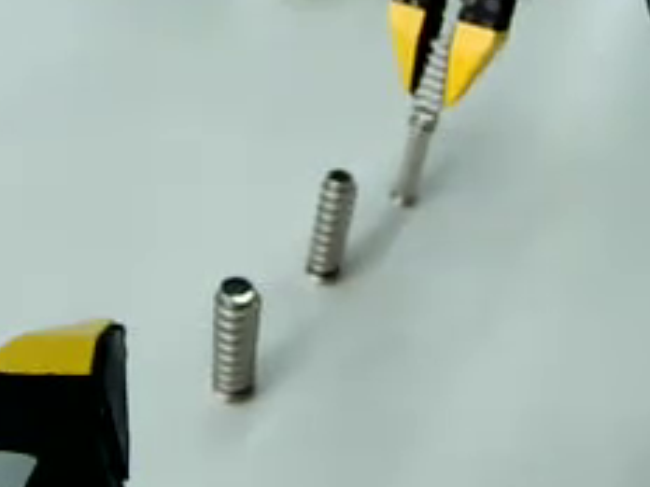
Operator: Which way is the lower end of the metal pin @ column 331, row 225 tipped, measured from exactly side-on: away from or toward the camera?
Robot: Away.
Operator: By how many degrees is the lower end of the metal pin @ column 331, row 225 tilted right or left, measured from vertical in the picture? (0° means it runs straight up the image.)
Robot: 12 degrees left.
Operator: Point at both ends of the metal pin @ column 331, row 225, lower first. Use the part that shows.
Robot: column 319, row 281 and column 343, row 169
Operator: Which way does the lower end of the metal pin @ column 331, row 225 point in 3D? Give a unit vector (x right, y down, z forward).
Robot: (-0.15, 0.74, 0.66)
